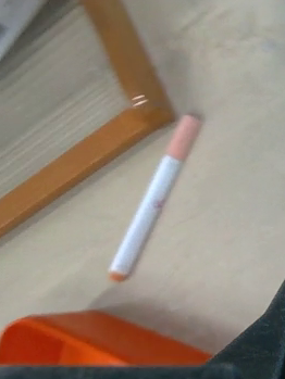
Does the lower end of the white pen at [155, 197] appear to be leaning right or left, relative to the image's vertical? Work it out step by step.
Ends: lower [114, 281]; upper [195, 116]
Result: left
